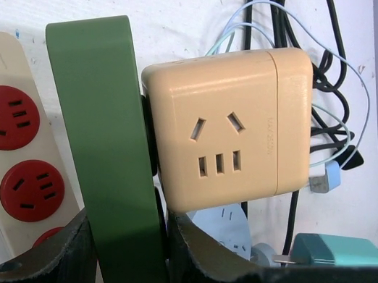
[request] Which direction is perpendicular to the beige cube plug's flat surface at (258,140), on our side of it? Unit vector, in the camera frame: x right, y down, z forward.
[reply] [0.20, 0.26, -0.95]
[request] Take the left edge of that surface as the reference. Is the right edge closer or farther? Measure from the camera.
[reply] farther
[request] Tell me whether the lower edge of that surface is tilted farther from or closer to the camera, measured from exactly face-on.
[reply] farther from the camera
